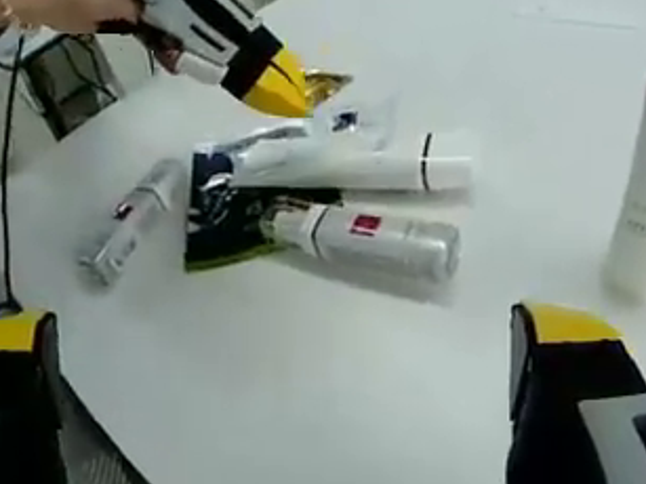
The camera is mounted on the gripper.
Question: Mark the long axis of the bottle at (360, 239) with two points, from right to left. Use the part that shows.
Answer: (458, 258) and (263, 216)

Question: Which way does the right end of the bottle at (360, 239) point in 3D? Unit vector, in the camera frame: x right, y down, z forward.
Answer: x=0.85, y=0.22, z=-0.47

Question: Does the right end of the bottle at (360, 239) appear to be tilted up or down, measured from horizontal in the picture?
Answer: Down

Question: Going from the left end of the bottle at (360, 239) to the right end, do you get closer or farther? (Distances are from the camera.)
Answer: Closer

